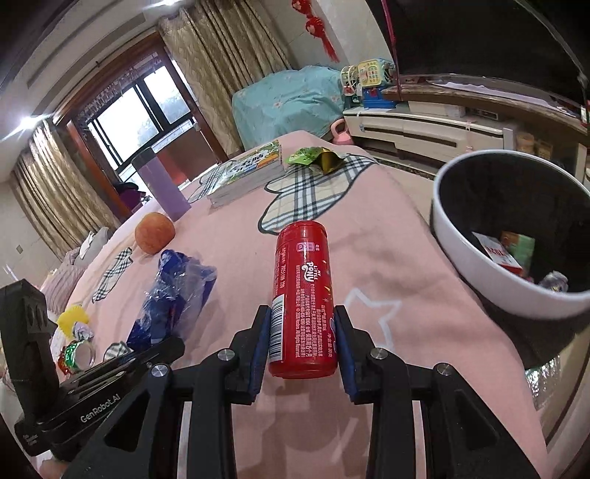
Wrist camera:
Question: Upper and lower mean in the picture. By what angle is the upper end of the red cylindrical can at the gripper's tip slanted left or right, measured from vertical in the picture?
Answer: 0°.

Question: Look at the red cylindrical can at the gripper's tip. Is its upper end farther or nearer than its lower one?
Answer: Farther.

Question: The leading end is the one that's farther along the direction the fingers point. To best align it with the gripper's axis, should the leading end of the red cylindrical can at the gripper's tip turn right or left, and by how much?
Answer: 0°.

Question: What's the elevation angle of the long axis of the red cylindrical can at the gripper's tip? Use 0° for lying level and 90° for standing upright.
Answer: 6°.

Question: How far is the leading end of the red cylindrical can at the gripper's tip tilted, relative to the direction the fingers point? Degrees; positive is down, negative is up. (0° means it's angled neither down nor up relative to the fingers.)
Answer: -35

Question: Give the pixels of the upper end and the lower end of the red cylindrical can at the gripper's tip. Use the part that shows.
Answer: <302, 220> and <303, 378>

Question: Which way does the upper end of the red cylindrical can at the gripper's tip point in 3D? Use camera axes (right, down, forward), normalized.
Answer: (0.02, -0.73, 0.69)

